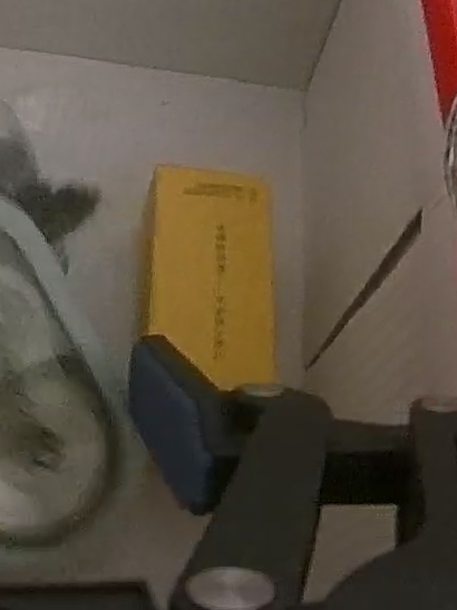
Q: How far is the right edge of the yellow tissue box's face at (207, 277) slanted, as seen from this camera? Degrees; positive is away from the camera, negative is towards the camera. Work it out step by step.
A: Normal (right, down, forward): (0.24, -0.43, -0.87)
Result: 14
